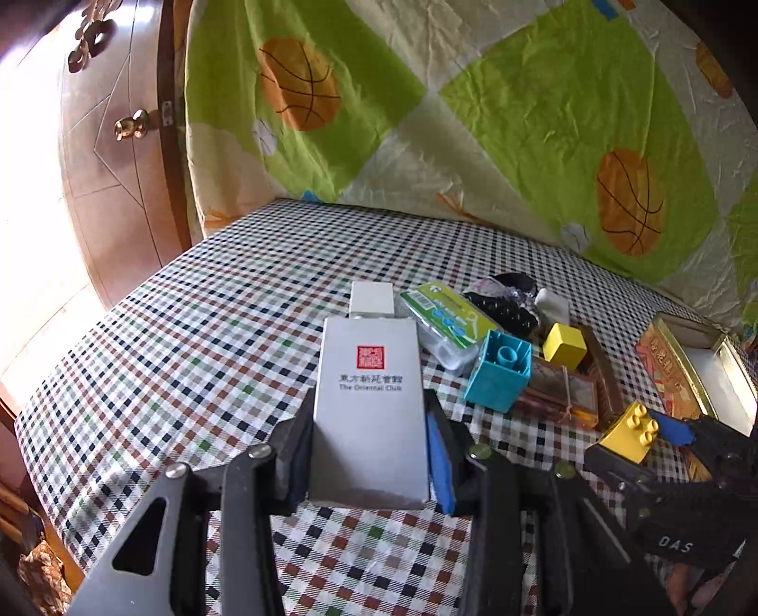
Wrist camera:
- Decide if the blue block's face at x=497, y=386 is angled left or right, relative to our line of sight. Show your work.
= Normal (right, down, forward): [-0.41, 0.54, -0.73]
Result: Left.
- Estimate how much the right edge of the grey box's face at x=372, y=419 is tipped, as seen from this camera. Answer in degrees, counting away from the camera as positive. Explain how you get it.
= Normal (right, down, forward): [0.06, -0.64, -0.77]
Result: 2
